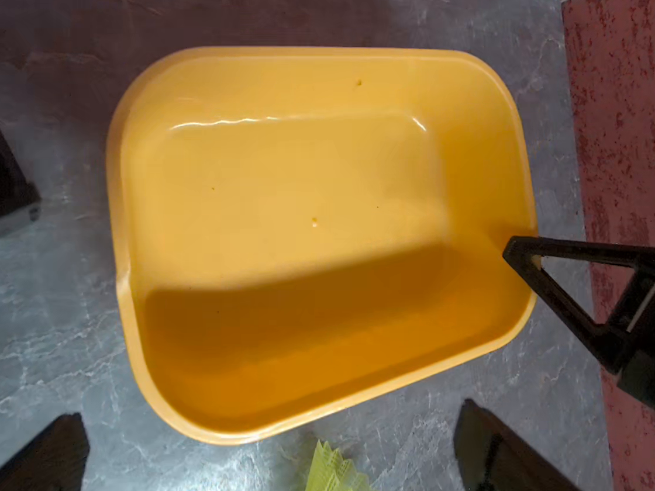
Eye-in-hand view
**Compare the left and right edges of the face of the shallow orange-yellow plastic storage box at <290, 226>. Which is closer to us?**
Left.

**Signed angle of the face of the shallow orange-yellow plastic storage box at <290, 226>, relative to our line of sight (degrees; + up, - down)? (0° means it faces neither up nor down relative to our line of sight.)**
0

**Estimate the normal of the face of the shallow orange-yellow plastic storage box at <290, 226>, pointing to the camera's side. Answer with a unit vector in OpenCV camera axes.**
[0.54, 0.04, -0.84]

